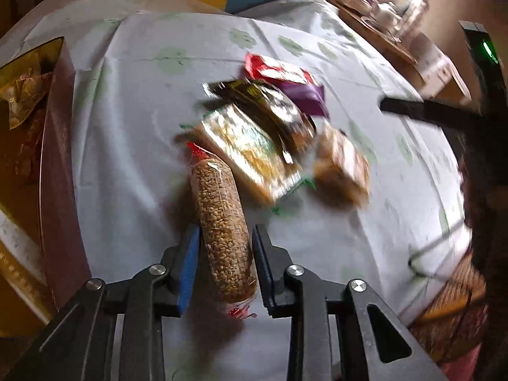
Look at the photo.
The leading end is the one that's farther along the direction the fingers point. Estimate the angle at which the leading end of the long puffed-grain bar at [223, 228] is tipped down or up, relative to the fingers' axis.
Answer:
42° up
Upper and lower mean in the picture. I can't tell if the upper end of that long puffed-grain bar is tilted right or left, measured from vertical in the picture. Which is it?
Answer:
Left
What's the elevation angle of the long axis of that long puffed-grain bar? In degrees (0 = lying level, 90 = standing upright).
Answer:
7°
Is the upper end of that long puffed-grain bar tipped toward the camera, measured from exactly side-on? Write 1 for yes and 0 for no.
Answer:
0
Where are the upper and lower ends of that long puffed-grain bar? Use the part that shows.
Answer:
[207, 154] and [240, 301]
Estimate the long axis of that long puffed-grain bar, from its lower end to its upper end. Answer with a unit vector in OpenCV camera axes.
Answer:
x=-0.27, y=-0.86, z=0.43
